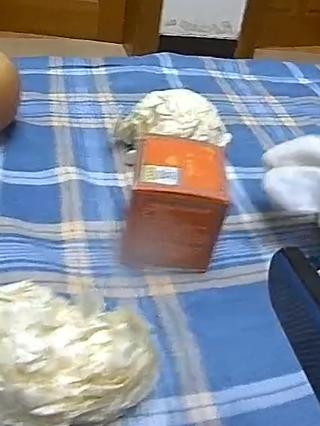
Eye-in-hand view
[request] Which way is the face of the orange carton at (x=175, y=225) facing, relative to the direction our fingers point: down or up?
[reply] Down
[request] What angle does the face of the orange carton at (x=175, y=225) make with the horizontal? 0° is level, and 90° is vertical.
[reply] 86 degrees
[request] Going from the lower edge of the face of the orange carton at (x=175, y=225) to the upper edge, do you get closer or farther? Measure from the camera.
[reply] Closer
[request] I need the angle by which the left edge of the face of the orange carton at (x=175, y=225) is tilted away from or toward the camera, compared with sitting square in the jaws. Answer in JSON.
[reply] {"direction": "away", "degrees": 6}
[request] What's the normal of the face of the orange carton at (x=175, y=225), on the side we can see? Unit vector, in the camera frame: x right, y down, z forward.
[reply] (-0.01, 0.60, -0.80)
